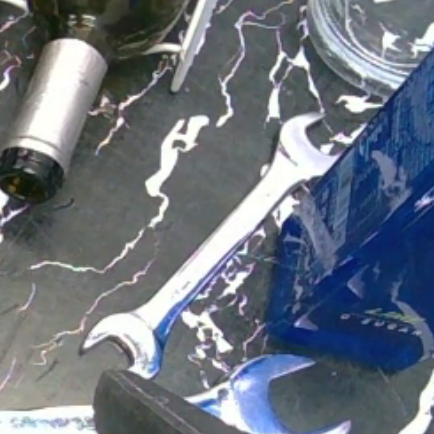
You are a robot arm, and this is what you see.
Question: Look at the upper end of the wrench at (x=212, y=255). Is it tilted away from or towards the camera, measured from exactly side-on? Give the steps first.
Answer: Ends: upper (x=331, y=122); lower (x=104, y=373)
Axis, lower to upper (right, down, forward): [0.55, -0.64, 0.54]
Result: away from the camera

